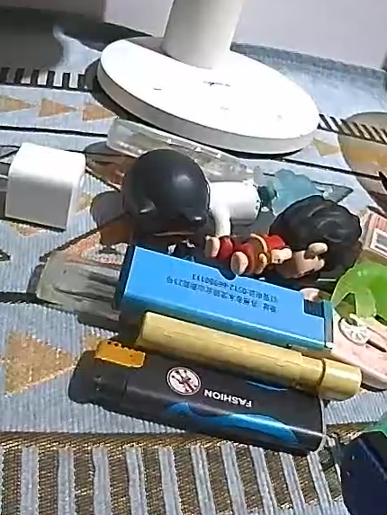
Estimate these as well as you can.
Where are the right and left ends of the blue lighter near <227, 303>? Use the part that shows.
<331, 336> and <122, 270>
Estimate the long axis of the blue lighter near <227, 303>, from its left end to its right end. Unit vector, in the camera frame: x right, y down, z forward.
(0.95, 0.30, 0.10)
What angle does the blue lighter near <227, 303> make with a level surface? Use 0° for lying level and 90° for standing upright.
1°
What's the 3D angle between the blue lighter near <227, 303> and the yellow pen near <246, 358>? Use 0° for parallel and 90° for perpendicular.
2°
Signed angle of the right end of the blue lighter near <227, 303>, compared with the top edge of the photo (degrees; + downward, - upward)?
17
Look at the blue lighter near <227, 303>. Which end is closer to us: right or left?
left
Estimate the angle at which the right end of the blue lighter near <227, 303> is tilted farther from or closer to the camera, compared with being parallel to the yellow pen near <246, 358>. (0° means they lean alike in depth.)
0°
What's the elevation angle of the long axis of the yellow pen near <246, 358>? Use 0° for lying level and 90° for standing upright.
0°
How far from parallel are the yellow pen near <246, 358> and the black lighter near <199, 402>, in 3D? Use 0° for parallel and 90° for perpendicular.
1°
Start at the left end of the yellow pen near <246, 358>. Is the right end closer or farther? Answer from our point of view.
farther
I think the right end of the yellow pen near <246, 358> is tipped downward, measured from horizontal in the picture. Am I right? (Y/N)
Y
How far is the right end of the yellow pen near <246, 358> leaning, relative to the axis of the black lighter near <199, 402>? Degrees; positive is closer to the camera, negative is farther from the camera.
0
